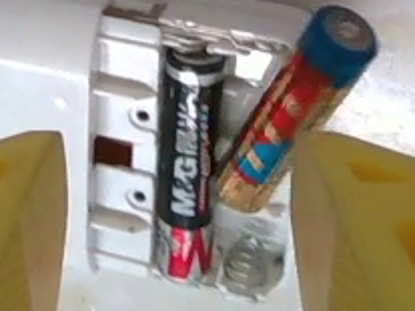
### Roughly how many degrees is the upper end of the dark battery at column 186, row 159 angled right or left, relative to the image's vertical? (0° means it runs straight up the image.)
Right by 4 degrees.

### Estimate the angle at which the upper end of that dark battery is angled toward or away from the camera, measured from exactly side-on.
Toward the camera by 35 degrees.

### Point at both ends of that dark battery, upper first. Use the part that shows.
column 193, row 48 and column 178, row 281

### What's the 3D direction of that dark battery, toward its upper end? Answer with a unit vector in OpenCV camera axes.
(0.07, -0.82, -0.56)

